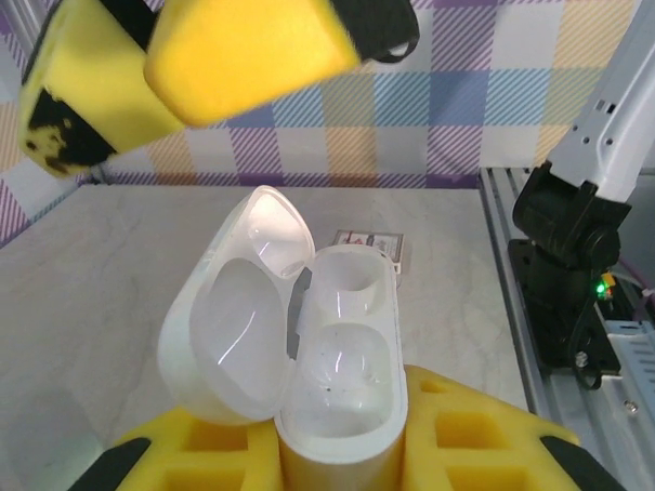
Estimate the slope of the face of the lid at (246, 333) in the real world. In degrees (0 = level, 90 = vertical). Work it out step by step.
Normal (right, down, forward): [0.79, -0.52, -0.33]
Up: [-0.09, -0.80, -0.60]
Result: 57 degrees
